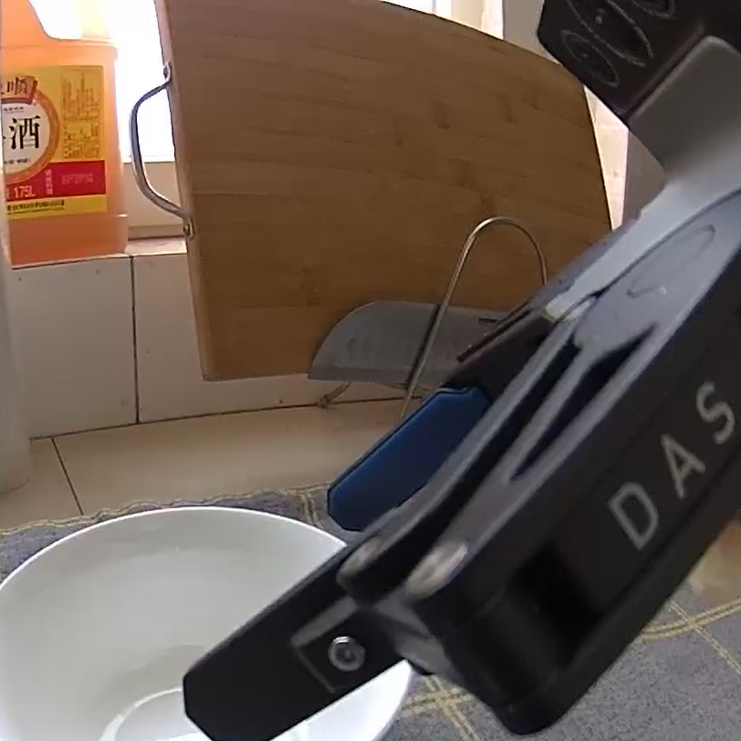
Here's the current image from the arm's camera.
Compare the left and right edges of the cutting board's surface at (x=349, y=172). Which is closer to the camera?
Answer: The left edge.
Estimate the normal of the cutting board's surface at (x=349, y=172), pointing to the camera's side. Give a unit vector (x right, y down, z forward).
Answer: [0.58, -0.03, -0.81]
